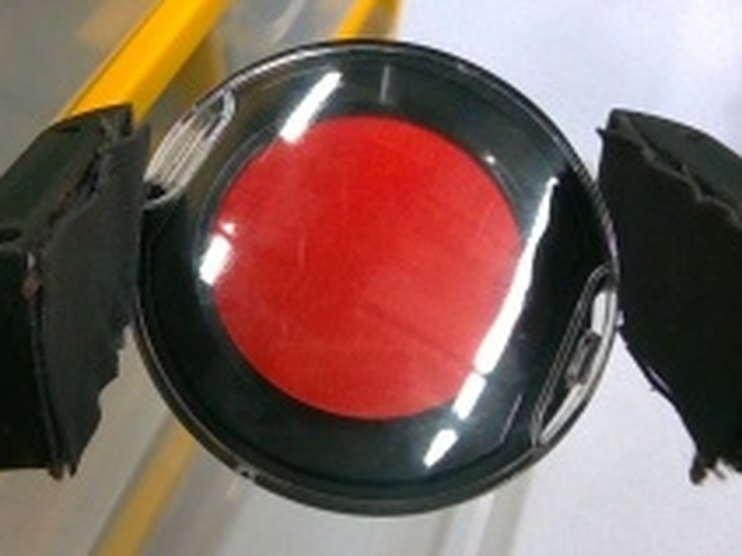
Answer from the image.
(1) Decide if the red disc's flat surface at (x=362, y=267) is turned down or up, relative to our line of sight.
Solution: Up.
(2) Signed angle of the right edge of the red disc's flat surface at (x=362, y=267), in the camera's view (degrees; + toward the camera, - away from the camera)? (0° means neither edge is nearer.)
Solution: -6
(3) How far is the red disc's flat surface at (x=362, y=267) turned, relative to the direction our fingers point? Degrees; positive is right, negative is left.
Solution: 2
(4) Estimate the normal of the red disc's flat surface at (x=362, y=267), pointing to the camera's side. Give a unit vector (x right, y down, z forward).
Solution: [0.11, -0.27, -0.96]
